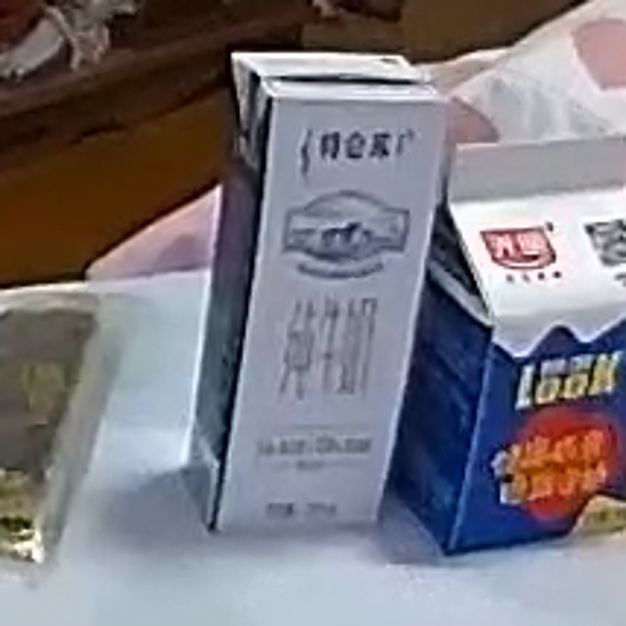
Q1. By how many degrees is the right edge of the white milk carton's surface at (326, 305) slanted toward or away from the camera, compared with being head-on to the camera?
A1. away by 21°

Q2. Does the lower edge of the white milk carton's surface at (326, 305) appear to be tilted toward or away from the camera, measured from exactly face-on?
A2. away

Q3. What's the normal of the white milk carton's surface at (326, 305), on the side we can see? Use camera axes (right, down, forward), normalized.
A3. [0.32, 0.41, -0.86]

